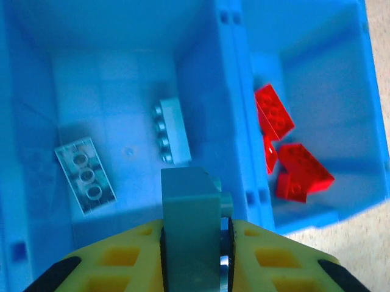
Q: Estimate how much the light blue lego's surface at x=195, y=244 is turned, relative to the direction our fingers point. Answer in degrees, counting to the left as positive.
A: -7
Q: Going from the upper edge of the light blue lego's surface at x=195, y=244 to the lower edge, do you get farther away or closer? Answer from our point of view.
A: Farther away
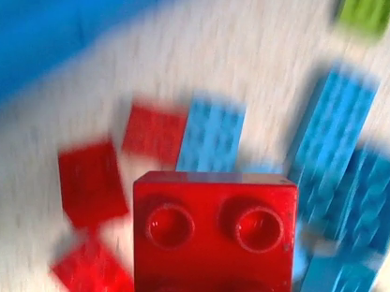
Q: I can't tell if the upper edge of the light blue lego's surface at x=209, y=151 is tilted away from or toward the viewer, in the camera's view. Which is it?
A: Away
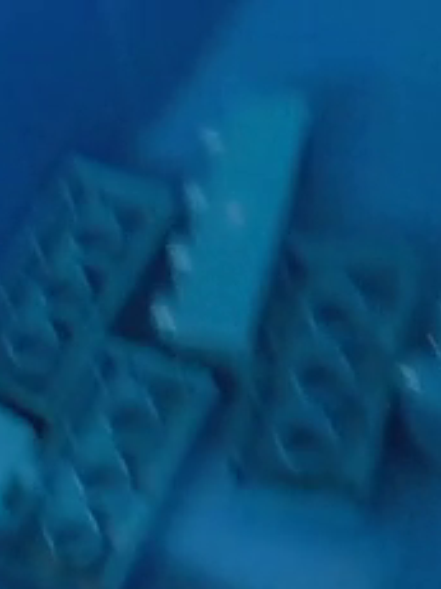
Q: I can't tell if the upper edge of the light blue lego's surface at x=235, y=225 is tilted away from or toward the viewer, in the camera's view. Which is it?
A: Away
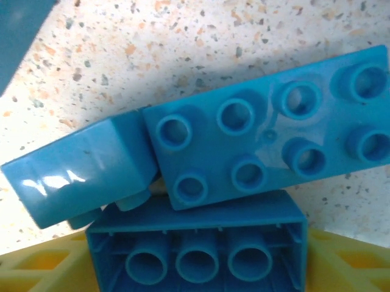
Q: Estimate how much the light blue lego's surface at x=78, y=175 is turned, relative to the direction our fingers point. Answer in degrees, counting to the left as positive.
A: 2
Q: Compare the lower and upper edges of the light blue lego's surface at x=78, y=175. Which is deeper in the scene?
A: Lower
